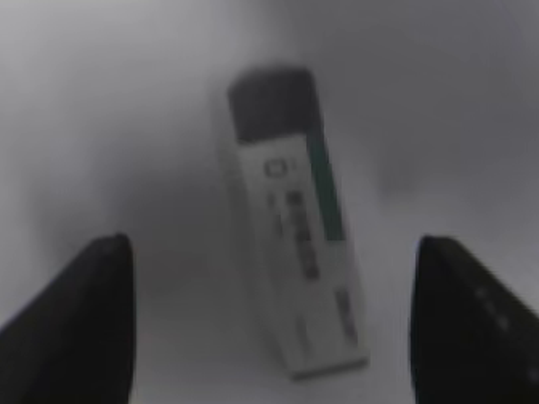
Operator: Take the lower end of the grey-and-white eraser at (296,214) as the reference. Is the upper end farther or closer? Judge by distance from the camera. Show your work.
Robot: Ends: upper (266,68); lower (328,371)
Axis, lower to upper (right, down, forward): (-0.19, -0.89, -0.41)
Result: Closer.
